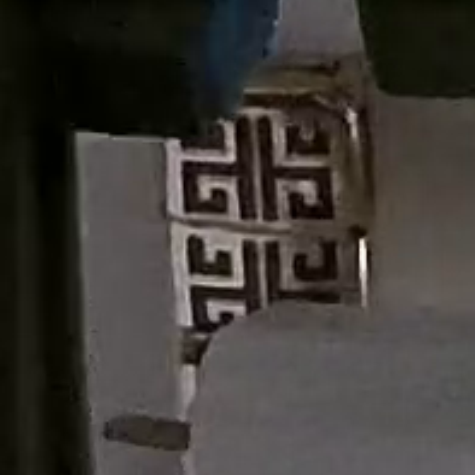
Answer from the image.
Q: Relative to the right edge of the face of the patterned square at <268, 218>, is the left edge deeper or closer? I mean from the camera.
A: Deeper
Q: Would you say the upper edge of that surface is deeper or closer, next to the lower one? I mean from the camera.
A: Closer
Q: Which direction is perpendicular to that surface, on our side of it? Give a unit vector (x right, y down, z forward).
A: x=-0.16, y=0.41, z=-0.90
